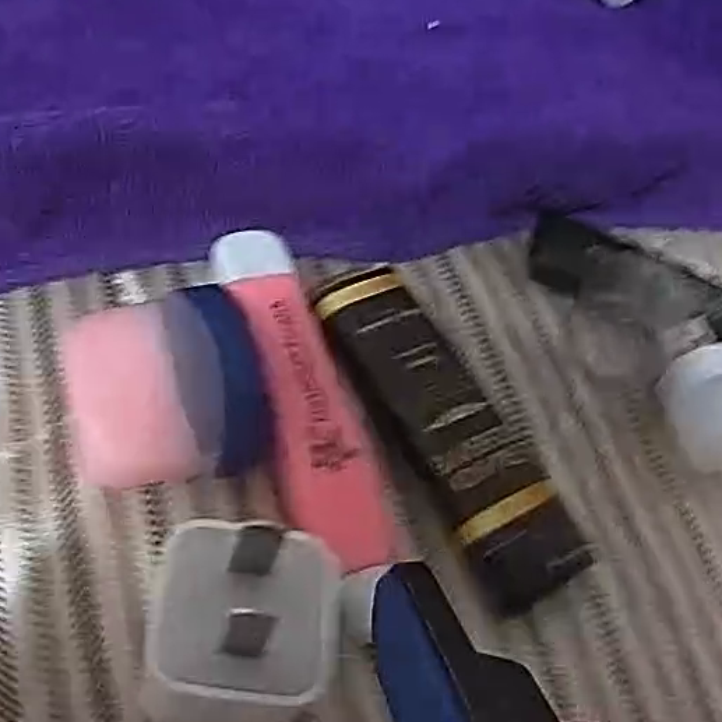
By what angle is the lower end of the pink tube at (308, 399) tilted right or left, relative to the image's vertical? right by 19 deg
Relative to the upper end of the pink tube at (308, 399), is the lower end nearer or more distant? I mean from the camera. nearer
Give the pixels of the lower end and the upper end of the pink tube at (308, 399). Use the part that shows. (365, 571) and (247, 227)
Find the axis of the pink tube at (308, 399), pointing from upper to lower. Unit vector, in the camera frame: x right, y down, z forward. [0.32, 0.82, -0.47]
